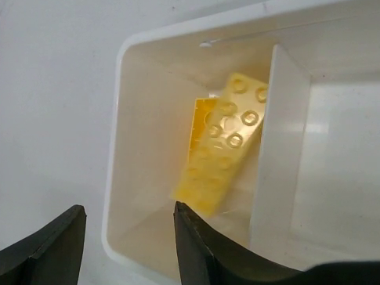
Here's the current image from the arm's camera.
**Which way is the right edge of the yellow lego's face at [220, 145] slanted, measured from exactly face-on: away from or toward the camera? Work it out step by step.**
Normal (right, down, forward): (-0.54, -0.05, -0.84)
Result: toward the camera

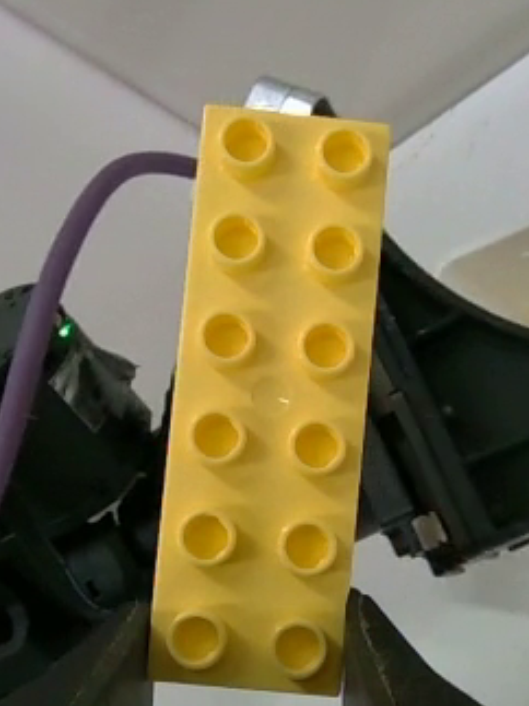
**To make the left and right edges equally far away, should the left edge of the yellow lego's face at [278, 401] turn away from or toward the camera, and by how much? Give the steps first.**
Normal (right, down, forward): (-0.06, -0.20, -0.98)
Result: turn it toward the camera by 2 degrees

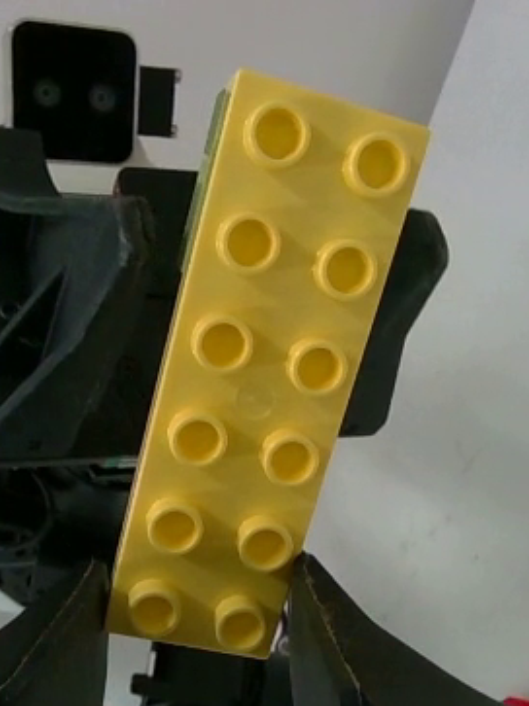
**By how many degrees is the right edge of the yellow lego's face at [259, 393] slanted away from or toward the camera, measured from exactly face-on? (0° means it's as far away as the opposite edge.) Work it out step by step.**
Normal (right, down, forward): (0.08, 0.12, -0.99)
Result: away from the camera by 4 degrees

